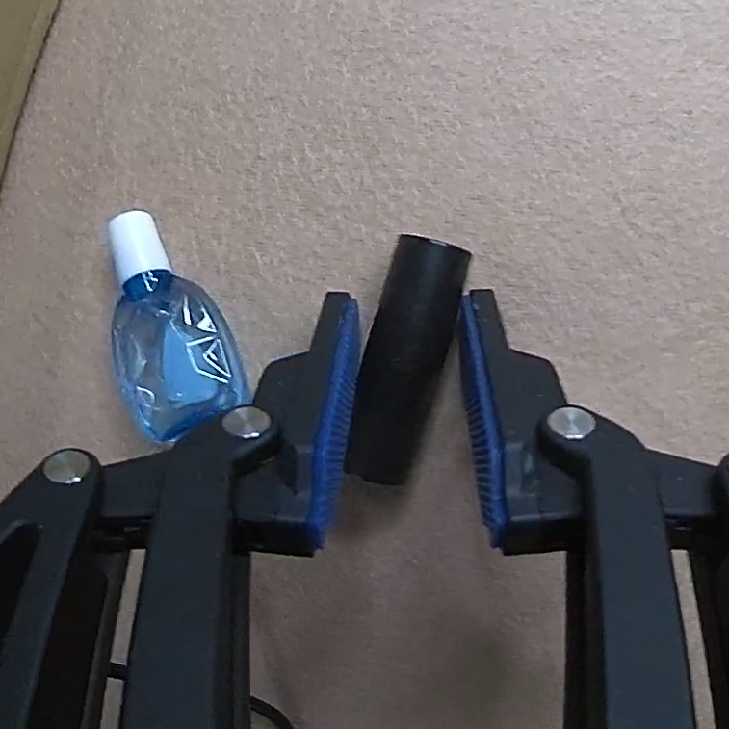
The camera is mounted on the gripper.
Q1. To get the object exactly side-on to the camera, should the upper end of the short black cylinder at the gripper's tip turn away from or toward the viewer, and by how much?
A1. turn it 5 degrees away from the viewer

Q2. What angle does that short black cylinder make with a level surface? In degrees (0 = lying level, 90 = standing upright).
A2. 0 degrees

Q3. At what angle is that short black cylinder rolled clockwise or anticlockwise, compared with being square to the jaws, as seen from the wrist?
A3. 17 degrees clockwise

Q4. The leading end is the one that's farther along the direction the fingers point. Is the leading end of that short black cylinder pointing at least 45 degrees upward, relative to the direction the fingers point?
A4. yes

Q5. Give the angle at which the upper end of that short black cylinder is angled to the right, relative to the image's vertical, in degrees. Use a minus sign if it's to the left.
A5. 15

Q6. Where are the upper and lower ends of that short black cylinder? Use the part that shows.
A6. [437, 241] and [371, 483]

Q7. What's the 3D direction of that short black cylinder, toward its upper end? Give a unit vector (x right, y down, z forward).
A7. (0.26, -0.96, -0.11)

